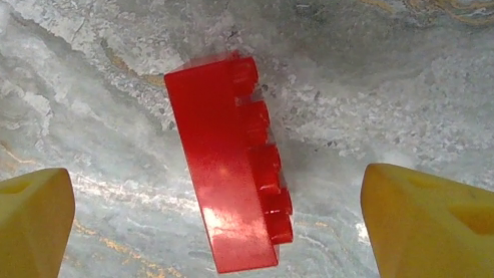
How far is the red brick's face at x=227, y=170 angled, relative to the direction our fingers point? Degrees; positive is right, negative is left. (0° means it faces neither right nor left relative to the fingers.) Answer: -10
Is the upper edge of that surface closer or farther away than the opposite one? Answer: closer
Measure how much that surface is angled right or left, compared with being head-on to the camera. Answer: left by 9°
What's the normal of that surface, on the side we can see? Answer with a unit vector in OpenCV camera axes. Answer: [-0.09, 0.32, -0.94]
